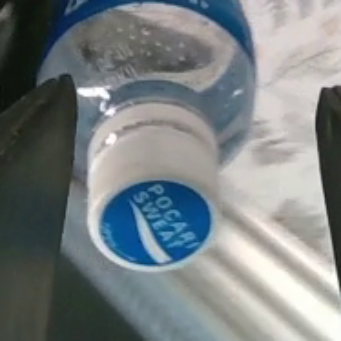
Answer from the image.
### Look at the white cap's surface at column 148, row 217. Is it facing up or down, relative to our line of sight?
down

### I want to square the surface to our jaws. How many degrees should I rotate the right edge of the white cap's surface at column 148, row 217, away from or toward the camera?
turn it toward the camera by 4°

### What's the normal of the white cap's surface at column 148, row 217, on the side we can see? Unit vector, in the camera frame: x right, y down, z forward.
(0.02, 0.55, -0.84)

